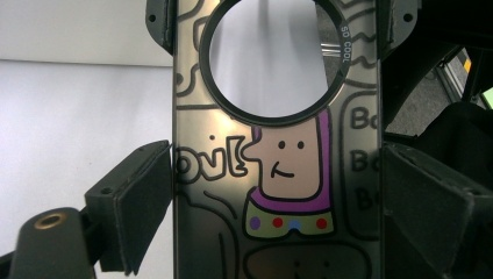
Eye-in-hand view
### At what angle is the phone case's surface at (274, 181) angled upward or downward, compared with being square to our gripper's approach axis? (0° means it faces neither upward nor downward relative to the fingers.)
20° up

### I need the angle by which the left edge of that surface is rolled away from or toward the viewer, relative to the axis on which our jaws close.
4° away

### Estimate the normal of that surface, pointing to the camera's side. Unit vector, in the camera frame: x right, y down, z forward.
(-0.07, -0.04, -1.00)

